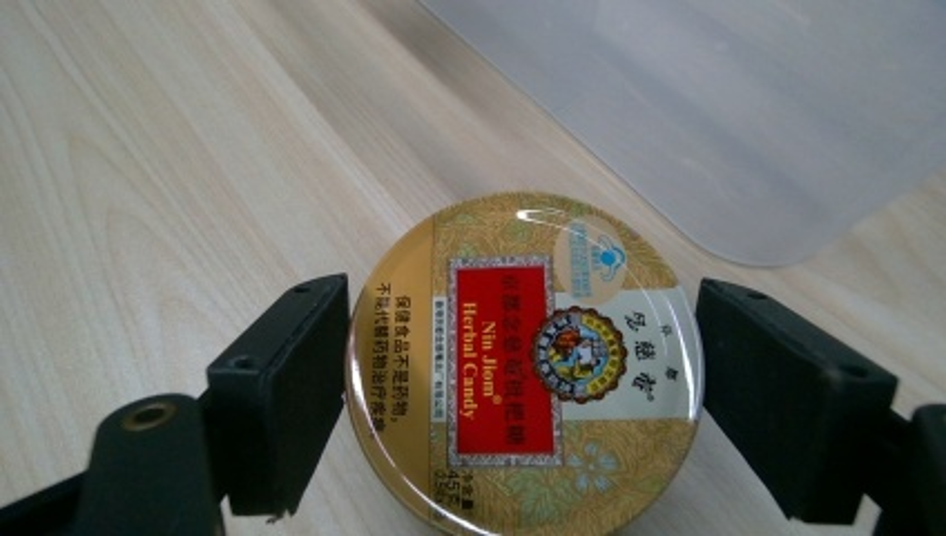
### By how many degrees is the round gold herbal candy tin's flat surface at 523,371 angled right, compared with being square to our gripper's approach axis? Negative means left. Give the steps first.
Normal (right, down, forward): [-0.05, -0.33, -0.94]
Fingers: [-0.01, -0.29, 0.96]
Result: -4

